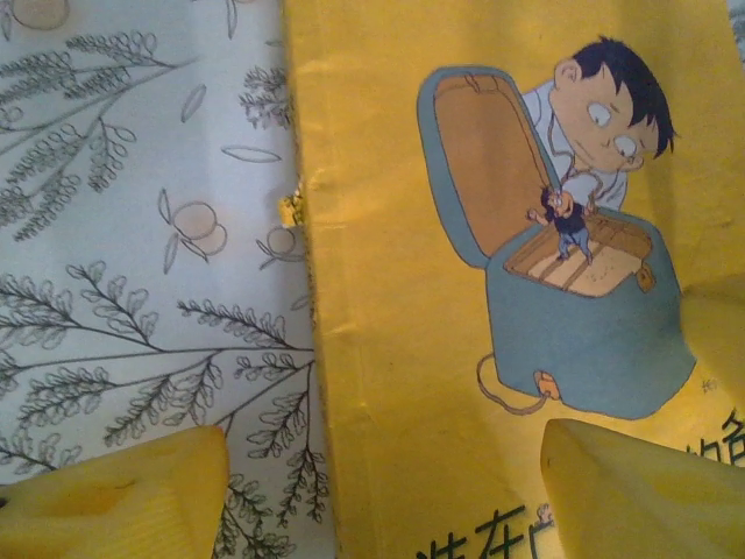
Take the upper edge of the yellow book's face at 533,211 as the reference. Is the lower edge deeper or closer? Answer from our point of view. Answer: closer
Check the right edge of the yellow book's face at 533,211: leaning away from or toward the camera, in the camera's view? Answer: away from the camera
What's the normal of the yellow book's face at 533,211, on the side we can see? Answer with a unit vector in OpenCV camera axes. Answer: x=0.24, y=-0.15, z=-0.96
